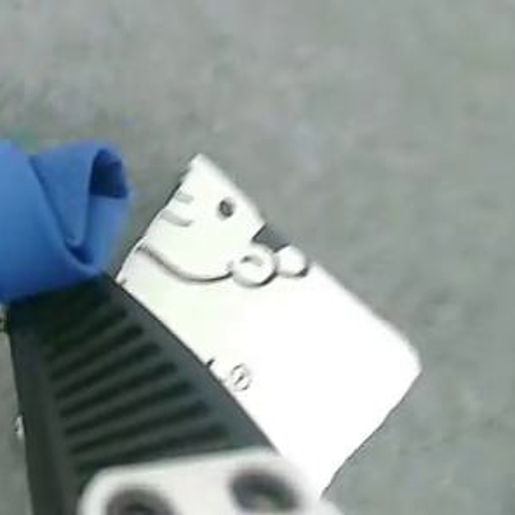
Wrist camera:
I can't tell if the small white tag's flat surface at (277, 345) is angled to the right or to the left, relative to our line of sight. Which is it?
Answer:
right
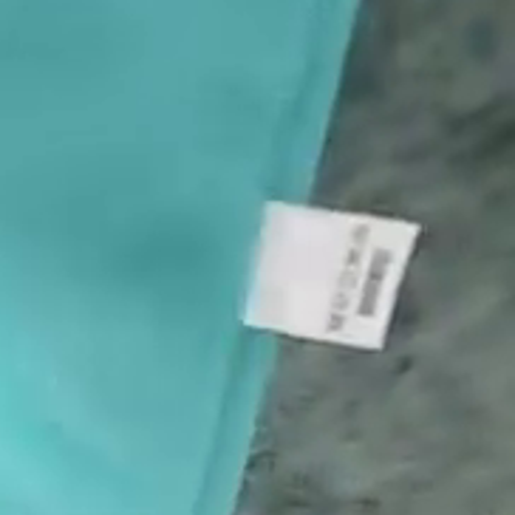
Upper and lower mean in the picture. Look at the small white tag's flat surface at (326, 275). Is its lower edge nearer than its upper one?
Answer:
no
